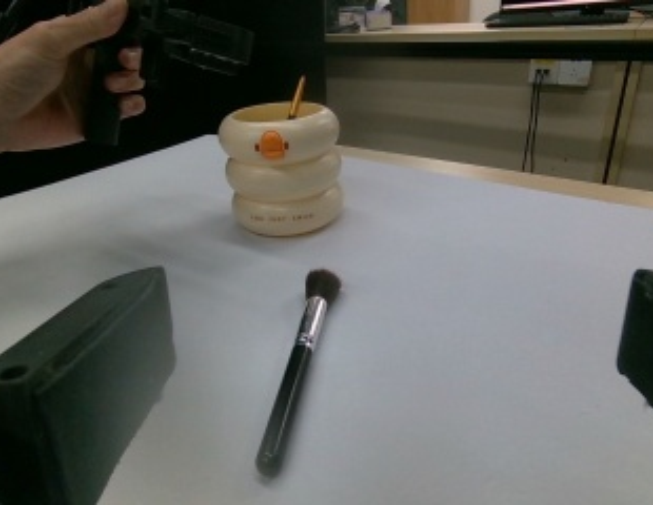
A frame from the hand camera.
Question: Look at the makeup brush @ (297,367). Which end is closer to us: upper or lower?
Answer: Lower

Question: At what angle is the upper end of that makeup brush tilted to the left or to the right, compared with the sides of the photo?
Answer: 17 degrees right

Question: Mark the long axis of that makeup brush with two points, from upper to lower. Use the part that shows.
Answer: (327,270) and (264,475)

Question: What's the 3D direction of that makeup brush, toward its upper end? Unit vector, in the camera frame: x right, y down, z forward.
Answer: (0.17, -0.51, 0.84)

